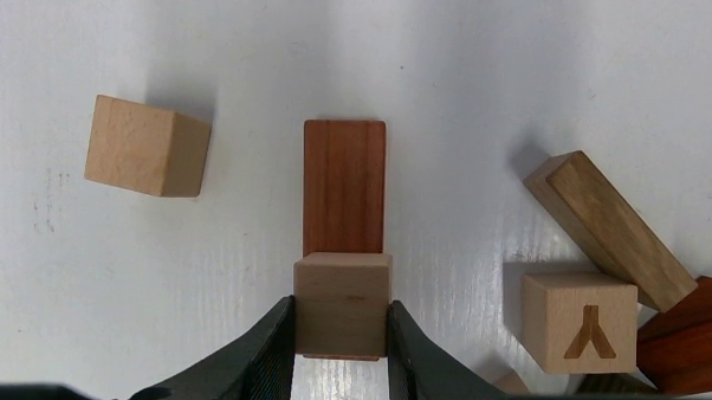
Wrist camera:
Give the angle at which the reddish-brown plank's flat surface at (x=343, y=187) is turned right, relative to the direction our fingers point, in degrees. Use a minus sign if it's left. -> -7
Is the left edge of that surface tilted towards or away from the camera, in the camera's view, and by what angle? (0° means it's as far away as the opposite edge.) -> 7 degrees away from the camera
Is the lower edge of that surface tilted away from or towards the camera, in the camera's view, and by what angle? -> 1 degree towards the camera
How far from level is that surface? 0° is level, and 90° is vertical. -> 0 degrees
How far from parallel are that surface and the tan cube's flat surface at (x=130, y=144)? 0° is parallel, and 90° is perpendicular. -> 1 degree
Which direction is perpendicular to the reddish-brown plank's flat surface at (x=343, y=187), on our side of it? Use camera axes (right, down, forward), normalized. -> [-0.10, 0.01, -0.99]
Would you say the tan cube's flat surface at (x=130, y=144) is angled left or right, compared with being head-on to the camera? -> left
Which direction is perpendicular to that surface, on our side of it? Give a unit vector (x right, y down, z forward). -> [-0.09, 0.01, -1.00]
